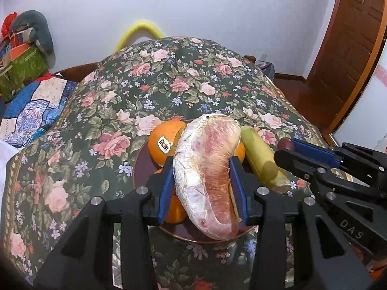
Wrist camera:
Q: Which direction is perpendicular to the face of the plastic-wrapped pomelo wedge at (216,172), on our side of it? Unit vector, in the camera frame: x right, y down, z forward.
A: (0.33, -0.41, -0.85)
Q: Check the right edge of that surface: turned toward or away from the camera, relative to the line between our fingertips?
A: away
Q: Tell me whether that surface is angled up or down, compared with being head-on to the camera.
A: up
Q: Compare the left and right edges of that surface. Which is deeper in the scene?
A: right
